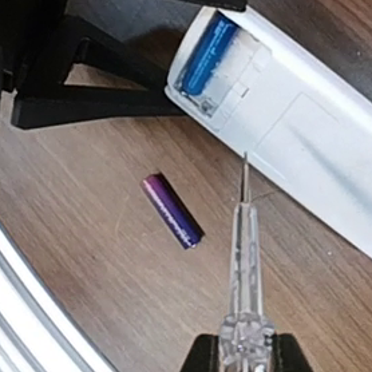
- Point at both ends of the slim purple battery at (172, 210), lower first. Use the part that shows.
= (196, 244) and (148, 176)
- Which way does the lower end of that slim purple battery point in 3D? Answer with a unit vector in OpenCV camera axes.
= [0.57, 0.82, -0.02]
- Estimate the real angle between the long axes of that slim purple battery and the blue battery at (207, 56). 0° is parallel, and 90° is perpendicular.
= 75°
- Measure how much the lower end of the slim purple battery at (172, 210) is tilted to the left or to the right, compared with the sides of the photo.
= right by 35°
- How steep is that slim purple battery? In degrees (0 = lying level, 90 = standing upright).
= 4°
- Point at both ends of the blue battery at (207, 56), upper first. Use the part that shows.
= (228, 18) and (187, 94)
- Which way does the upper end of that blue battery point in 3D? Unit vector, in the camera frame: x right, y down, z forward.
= [0.36, -0.58, -0.73]
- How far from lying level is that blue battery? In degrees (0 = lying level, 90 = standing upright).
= 38°
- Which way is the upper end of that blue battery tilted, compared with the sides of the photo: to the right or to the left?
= right
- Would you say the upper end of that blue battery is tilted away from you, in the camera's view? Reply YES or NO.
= NO
